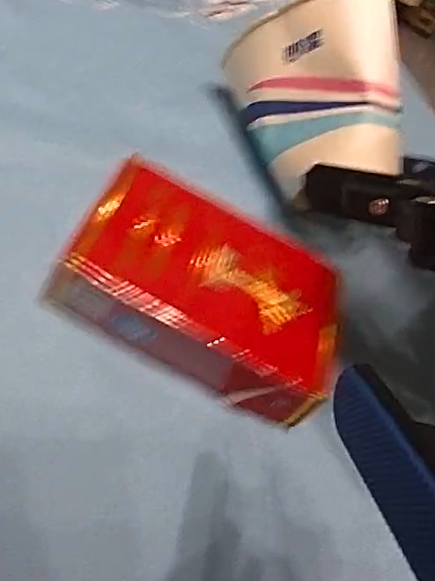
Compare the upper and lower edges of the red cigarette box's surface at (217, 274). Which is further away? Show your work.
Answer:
Normal (right, down, forward): [0.44, -0.50, -0.74]
Result: upper
